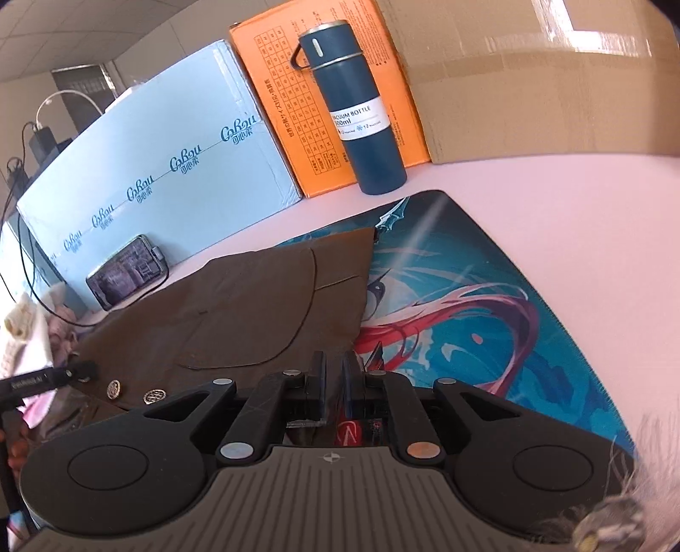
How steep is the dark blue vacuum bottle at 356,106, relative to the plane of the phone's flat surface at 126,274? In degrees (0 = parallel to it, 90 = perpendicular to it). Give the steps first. Ends: lower 387,192; upper 321,24
Axis, upper to lower (right, down, forward): [0.35, 0.74, 0.57]
Other normal: [0.13, 0.35, -0.93]
Result: 13°.
